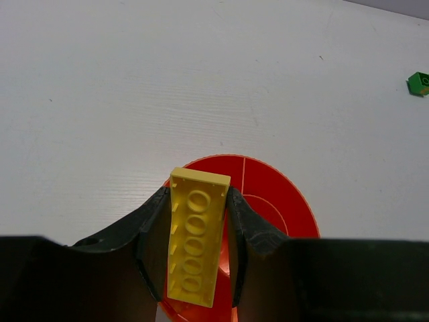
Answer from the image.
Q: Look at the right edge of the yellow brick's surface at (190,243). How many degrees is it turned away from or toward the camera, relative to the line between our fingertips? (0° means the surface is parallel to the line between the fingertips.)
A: Toward the camera by 8°.
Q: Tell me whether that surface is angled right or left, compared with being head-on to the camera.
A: Left.
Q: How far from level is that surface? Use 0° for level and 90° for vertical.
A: 45°.
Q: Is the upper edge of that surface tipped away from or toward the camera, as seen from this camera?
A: Toward the camera.
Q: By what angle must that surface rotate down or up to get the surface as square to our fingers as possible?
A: Turn it down by 33°.
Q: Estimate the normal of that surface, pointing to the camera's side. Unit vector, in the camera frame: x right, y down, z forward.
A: (-0.13, 0.29, -0.95)
